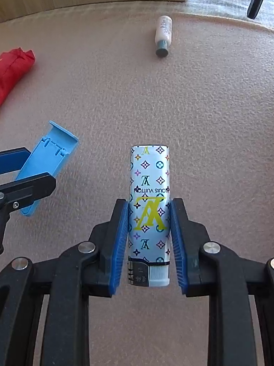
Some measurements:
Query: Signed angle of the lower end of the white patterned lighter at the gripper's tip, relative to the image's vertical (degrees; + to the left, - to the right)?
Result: -1
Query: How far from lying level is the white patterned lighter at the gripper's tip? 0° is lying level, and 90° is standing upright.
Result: 6°
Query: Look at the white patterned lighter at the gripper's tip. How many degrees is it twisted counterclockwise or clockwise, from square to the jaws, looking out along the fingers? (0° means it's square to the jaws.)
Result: CCW by 1°
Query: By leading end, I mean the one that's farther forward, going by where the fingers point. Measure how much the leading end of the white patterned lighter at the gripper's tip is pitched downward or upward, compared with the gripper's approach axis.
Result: up by 55°
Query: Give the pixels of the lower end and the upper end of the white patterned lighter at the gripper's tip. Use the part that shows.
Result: (150, 286) and (147, 144)
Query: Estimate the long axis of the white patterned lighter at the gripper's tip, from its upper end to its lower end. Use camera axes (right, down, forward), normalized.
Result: x=0.00, y=0.98, z=-0.19
